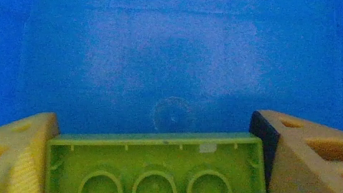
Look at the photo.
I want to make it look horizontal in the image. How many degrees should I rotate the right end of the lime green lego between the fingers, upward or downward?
turn it 1 degree down
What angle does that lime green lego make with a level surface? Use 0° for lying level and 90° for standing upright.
3 degrees
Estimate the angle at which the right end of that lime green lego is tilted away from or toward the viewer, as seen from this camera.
0 degrees
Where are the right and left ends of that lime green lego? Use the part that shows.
(264, 159) and (44, 162)
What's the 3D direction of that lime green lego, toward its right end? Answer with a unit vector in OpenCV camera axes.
x=1.00, y=-0.02, z=0.07
